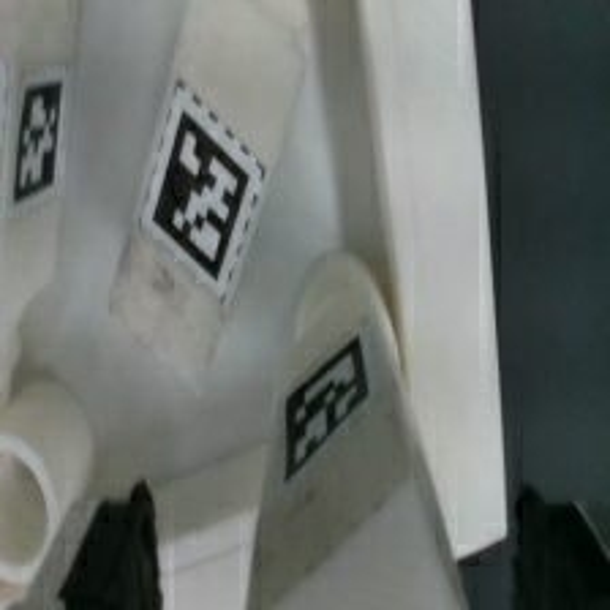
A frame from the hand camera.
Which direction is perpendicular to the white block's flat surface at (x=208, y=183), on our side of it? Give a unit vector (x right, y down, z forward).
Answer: (0.00, 0.30, -0.95)
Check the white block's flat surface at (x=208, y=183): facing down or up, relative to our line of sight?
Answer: down
